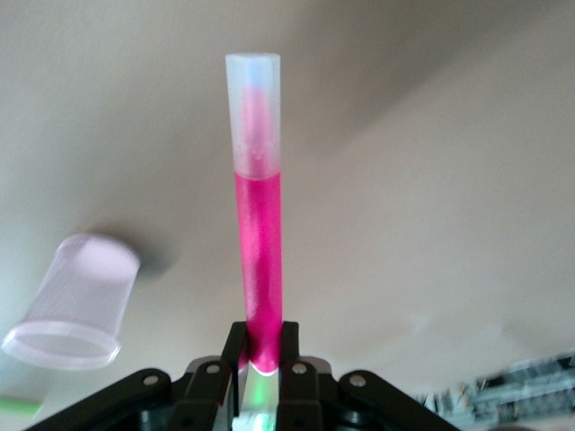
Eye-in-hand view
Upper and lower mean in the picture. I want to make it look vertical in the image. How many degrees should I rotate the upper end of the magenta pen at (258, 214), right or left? turn it right by 3 degrees
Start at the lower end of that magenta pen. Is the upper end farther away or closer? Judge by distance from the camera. closer
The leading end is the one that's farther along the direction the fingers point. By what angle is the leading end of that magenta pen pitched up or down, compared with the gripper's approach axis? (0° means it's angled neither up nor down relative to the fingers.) down by 72 degrees
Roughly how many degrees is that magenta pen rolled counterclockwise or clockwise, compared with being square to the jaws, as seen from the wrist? 0 degrees
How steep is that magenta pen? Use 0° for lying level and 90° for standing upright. 23 degrees
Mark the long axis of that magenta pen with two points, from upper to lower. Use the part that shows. (251, 54) and (266, 374)
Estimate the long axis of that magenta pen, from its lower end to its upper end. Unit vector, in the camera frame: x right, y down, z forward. x=-0.01, y=-0.91, z=-0.42
